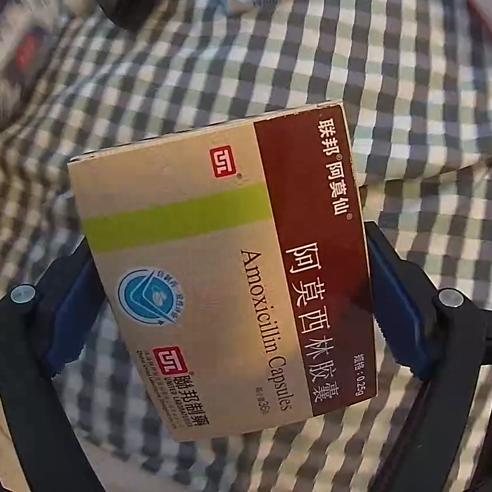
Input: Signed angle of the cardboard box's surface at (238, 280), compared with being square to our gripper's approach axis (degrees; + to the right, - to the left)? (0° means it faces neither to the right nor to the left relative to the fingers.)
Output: 4
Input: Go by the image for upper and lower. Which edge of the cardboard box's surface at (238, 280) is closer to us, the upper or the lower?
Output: The upper edge
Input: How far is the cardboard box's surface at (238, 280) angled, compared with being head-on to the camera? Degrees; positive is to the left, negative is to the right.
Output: -5
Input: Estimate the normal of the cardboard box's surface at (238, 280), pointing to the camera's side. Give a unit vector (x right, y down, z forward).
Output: x=0.09, y=0.30, z=-0.95
